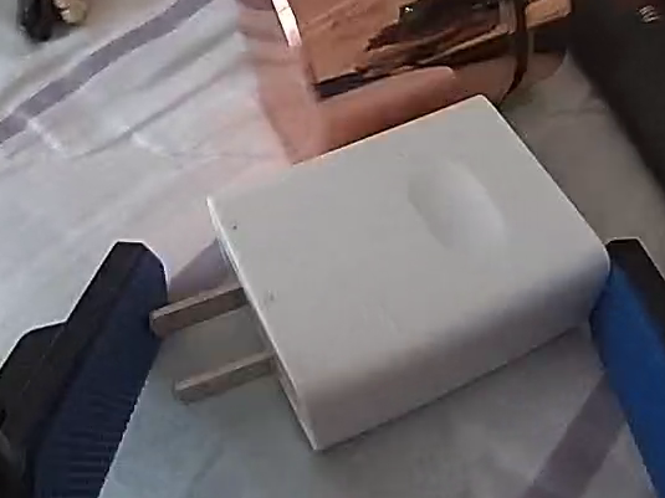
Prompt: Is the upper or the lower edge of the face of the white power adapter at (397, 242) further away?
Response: upper

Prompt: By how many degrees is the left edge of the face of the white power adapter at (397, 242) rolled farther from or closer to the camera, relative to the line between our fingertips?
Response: 1 degree farther

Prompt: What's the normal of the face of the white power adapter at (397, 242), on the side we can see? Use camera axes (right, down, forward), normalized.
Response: x=-0.05, y=-0.49, z=-0.87

